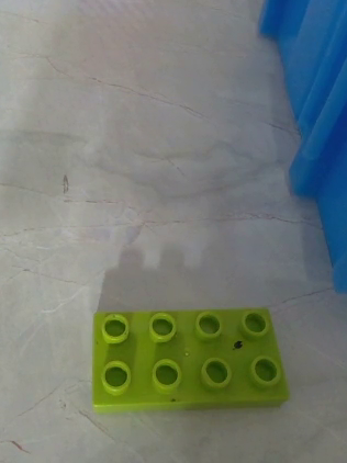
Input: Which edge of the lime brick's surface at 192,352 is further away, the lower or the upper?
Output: The upper edge.
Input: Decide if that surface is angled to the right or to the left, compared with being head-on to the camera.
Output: To the right.
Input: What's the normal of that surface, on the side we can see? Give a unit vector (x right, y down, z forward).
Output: [0.13, -0.59, -0.80]
